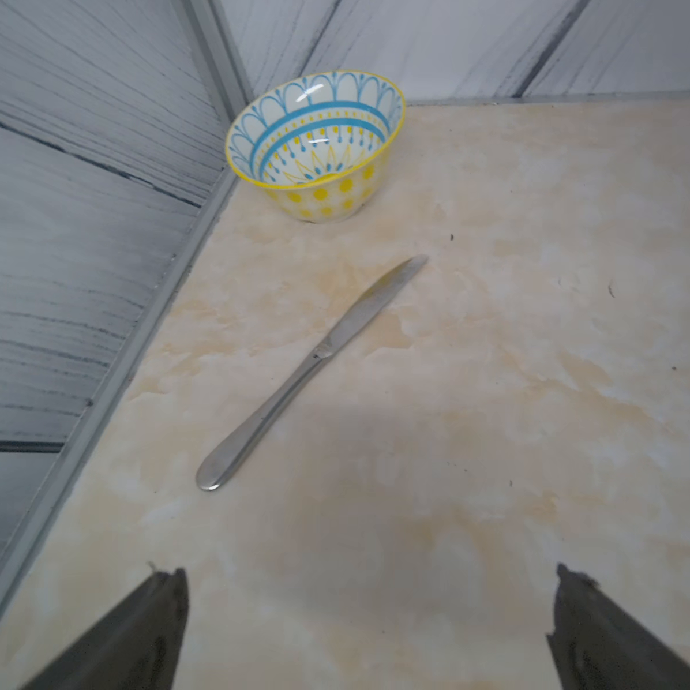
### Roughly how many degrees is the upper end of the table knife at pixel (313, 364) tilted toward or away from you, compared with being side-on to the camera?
Away from me by 14 degrees.

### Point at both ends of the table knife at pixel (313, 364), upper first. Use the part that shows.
(421, 250) and (198, 486)

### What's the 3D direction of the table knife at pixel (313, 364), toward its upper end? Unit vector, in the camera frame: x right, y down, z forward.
[0.68, -0.67, 0.29]

